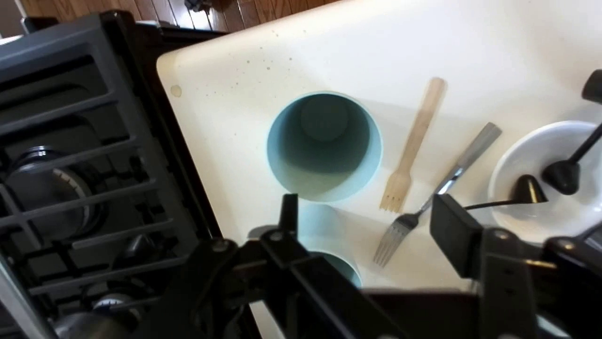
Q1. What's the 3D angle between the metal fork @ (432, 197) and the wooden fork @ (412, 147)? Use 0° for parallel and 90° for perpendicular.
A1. 20°.

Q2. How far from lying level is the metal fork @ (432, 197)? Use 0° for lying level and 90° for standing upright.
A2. 0°.

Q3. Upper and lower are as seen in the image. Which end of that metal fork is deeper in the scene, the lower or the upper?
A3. Lower.

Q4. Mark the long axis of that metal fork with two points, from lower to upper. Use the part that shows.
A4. (372, 260) and (498, 127)

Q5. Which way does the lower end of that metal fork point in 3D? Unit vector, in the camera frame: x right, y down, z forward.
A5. x=-0.56, y=0.75, z=0.35

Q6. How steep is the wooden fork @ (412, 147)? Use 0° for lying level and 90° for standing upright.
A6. 0°.

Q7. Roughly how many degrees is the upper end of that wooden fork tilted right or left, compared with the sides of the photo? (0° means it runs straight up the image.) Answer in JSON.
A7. {"direction": "right", "degrees": 21}

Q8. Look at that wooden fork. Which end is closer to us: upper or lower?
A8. Upper.

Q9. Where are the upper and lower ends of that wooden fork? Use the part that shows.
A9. (439, 78) and (387, 211)

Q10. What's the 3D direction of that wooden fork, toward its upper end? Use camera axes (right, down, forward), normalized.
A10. x=0.24, y=-0.90, z=-0.37

